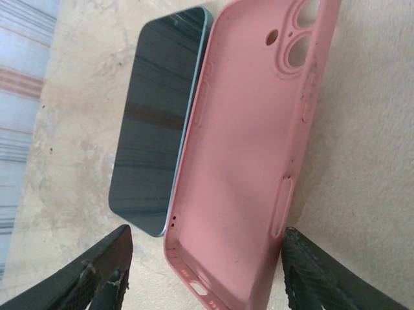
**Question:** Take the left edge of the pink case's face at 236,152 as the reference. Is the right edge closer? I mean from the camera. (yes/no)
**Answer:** yes

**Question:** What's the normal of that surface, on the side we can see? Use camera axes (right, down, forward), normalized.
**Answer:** (-0.66, -0.14, -0.74)

